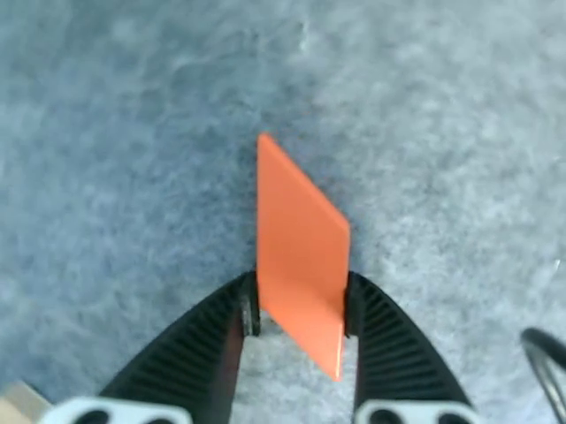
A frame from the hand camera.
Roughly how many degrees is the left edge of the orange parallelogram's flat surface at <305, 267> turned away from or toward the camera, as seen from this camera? Away by 7 degrees
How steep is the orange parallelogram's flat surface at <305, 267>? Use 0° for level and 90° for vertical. 8 degrees
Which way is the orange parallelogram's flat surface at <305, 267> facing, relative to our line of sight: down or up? Down
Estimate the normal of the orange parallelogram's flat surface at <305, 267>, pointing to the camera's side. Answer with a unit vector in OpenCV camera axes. x=-0.17, y=0.25, z=-0.96
